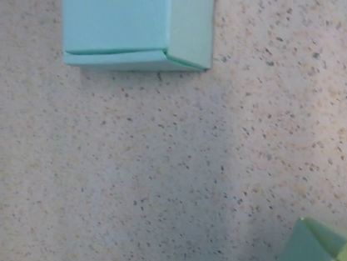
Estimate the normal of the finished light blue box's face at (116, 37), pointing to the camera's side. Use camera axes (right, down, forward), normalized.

(-0.65, -0.02, -0.76)

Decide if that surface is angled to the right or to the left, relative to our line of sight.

Left

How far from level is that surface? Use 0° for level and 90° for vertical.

2°

